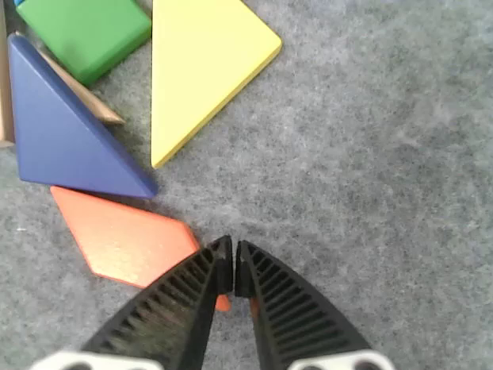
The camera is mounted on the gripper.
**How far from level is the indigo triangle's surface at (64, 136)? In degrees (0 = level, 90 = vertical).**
18 degrees

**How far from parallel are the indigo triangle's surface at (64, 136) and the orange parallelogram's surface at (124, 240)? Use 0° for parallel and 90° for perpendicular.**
16 degrees

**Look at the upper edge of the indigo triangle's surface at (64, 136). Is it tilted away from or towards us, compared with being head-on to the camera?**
Towards

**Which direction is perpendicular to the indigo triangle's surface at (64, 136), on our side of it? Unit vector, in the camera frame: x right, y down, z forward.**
(-0.07, 0.24, -0.97)

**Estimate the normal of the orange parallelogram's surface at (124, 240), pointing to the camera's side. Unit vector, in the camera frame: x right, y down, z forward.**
(0.01, -0.02, -1.00)

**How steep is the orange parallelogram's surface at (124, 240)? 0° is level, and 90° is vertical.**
2 degrees

